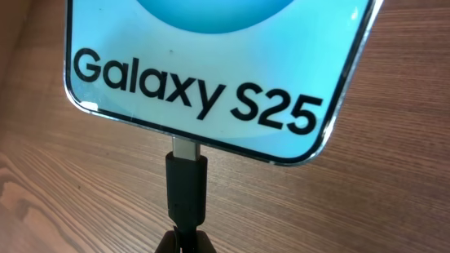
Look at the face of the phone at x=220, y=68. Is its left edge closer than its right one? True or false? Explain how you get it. Normal (right, down, forward): (-0.13, 0.17, -0.98)
Result: False
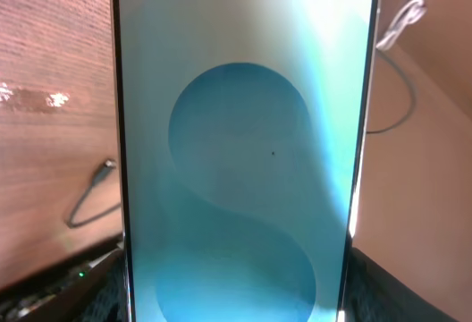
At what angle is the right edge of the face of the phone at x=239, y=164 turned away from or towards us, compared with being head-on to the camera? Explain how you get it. Normal (right, down, forward): (0.00, 0.19, -0.98)
Result: Away by 1 degree
